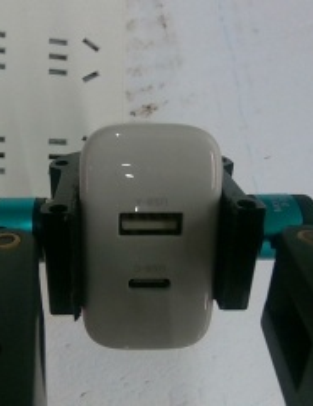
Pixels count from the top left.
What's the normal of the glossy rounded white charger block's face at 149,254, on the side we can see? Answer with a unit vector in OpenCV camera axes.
(0.09, 0.25, -0.96)

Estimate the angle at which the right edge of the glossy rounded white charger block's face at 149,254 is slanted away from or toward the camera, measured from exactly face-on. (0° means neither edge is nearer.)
5 degrees away

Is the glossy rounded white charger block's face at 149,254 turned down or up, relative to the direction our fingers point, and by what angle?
4 degrees up

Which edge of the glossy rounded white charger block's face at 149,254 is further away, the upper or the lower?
lower

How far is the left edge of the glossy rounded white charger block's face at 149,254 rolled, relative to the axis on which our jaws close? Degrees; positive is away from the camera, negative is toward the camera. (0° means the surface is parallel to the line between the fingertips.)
2

